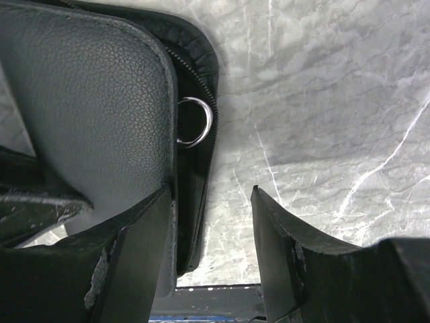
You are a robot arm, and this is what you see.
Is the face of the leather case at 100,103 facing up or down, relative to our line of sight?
Down.
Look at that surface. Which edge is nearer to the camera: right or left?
The right edge.
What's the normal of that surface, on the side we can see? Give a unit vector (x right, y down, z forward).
(-0.17, 0.52, -0.84)
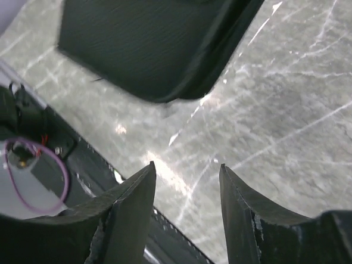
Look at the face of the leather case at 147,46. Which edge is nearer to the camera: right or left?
The right edge.
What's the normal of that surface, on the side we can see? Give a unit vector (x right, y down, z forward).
(-0.27, 0.38, -0.89)
